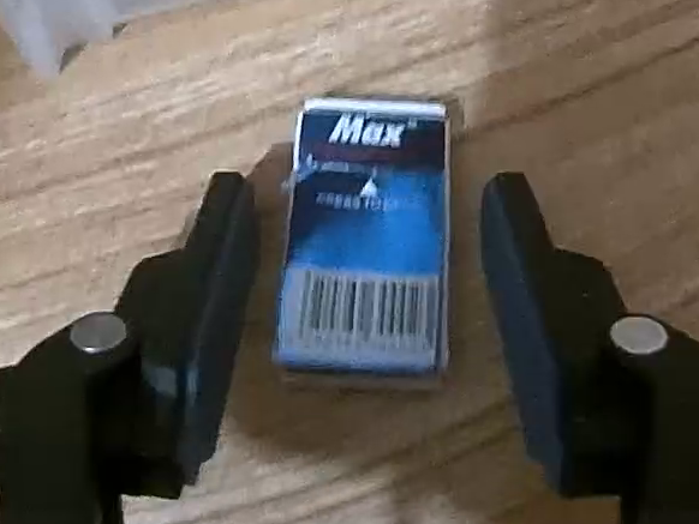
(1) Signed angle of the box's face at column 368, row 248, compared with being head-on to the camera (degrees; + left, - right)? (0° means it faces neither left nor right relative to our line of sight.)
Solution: 0
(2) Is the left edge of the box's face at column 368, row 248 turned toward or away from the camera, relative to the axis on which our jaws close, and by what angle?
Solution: 0 degrees
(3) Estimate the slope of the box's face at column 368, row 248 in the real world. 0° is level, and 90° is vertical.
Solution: 0 degrees
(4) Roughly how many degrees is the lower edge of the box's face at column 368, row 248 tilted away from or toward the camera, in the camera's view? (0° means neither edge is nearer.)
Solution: toward the camera by 17 degrees
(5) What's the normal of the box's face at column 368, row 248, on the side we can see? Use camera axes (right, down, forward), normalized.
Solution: [-0.02, -0.28, -0.96]
